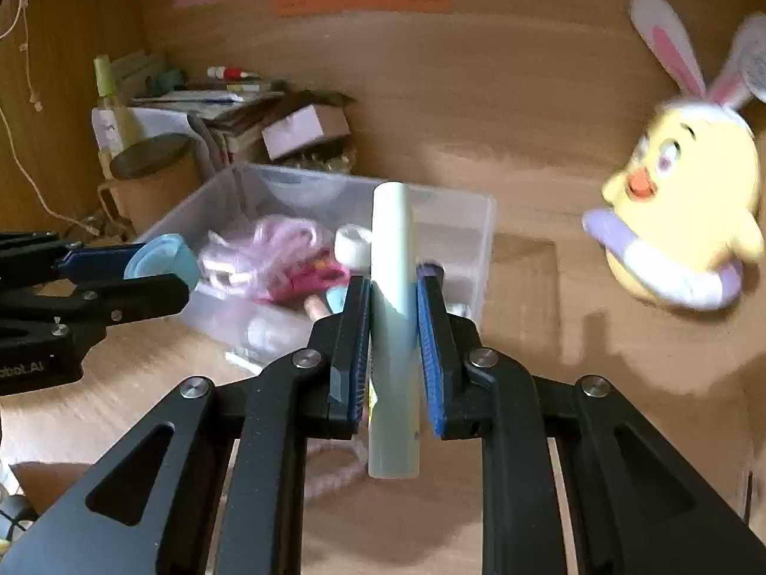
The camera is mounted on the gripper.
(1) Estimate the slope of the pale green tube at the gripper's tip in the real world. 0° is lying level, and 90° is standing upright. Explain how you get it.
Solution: Ends: upper x=392, y=183; lower x=395, y=478
Axis, lower to upper (right, down, forward): [0.00, -0.92, 0.38]
Up: [-0.04, -0.70, -0.71]
Result: 22°.
